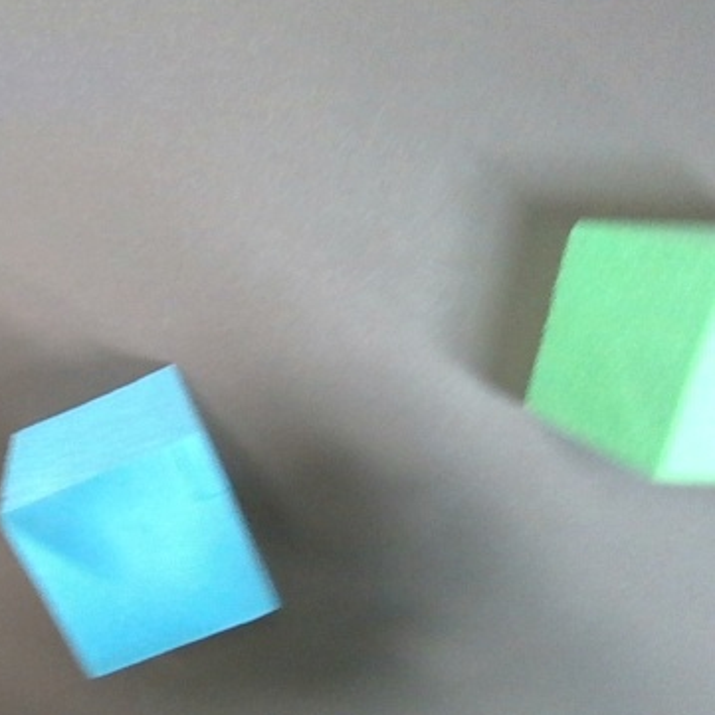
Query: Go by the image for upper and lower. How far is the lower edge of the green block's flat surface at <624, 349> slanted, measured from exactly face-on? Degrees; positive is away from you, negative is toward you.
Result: -3
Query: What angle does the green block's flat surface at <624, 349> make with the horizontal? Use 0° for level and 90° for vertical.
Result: 87°
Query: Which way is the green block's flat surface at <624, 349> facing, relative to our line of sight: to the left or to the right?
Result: Left
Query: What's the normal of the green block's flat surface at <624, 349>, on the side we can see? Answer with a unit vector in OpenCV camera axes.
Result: (-0.92, -0.02, -0.39)
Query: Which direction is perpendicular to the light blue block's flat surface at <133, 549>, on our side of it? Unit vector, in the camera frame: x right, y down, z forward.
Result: (0.32, 0.25, -0.91)
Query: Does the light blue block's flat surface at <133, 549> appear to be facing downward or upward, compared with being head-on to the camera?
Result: Down
